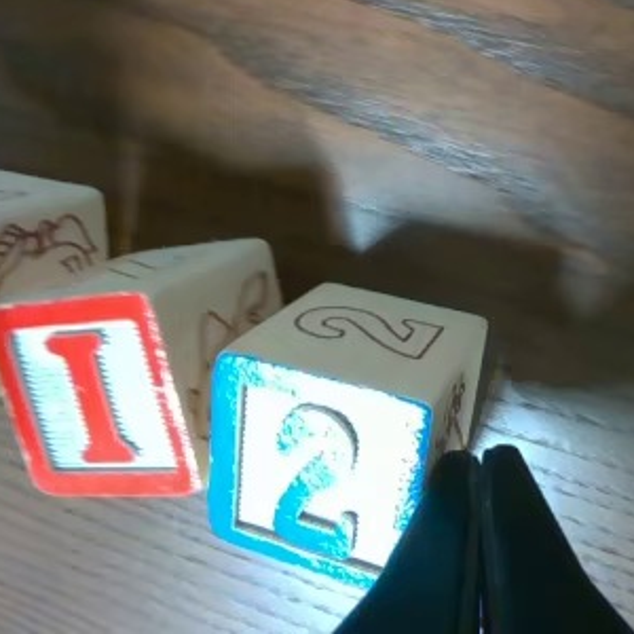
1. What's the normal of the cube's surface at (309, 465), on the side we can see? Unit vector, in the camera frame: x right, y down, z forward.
(-0.43, 0.29, -0.86)
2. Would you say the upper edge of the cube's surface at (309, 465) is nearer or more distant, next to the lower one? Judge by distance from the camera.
nearer
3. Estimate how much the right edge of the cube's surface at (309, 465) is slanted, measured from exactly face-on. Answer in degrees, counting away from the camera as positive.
-28
